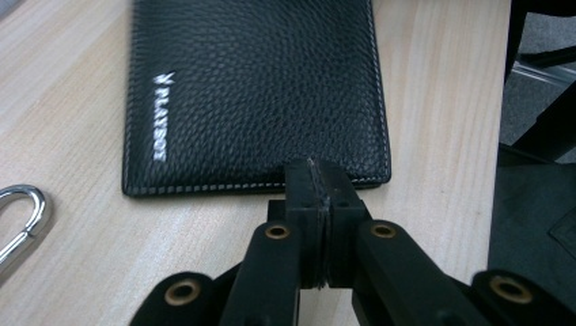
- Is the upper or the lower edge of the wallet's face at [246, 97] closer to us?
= lower
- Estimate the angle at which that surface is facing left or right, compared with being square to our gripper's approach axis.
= right by 7 degrees
